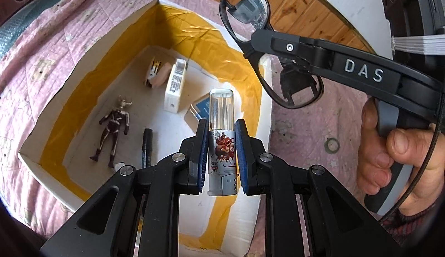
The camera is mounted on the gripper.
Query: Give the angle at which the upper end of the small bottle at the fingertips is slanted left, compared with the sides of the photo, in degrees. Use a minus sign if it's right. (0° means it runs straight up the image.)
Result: 1
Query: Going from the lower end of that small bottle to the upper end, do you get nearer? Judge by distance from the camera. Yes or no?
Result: no
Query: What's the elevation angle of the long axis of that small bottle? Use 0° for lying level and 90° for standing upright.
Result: 7°
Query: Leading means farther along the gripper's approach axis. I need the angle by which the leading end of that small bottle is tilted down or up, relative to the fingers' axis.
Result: 44° up
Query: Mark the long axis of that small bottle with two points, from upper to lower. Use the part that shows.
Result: 221,88 and 222,195
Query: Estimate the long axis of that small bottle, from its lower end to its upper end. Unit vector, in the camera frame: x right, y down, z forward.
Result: (-0.02, -0.97, 0.24)
